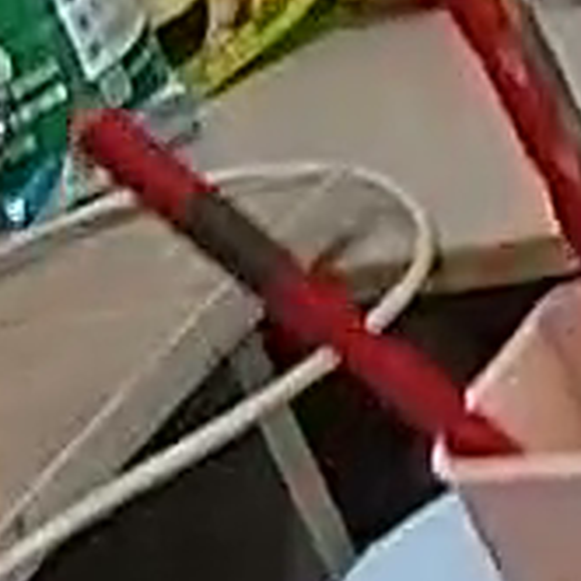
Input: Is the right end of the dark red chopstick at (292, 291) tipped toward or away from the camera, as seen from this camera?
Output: away
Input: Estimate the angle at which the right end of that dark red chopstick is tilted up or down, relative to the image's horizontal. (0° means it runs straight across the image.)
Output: 40 degrees down
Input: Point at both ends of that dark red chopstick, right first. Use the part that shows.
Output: (505, 464) and (84, 114)
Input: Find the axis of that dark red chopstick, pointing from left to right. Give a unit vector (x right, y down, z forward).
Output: [0.76, 0.60, 0.26]
